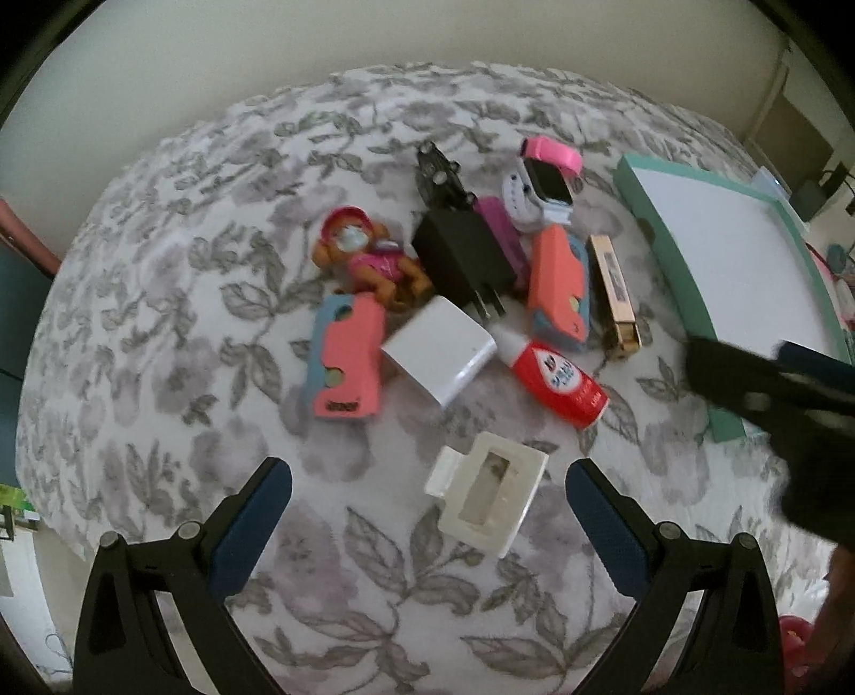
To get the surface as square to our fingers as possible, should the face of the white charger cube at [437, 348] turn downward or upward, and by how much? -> turn it 33 degrees down
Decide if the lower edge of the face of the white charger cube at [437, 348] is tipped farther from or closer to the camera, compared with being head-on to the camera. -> closer
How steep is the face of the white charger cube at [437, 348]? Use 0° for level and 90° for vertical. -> 1 degree
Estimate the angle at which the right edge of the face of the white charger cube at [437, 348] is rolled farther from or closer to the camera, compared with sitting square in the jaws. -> 4 degrees closer
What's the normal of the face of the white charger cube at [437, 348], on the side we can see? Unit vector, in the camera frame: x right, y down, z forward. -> (-0.06, -0.36, -0.93)
